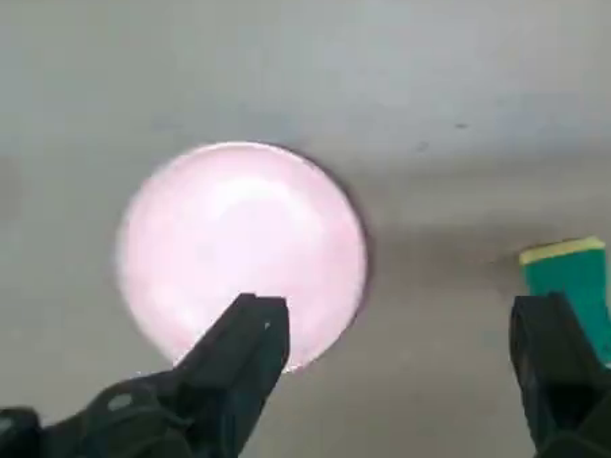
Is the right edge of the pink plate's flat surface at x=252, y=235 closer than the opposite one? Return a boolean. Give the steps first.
Normal (right, down, forward): (-0.25, 0.20, -0.95)
Result: True
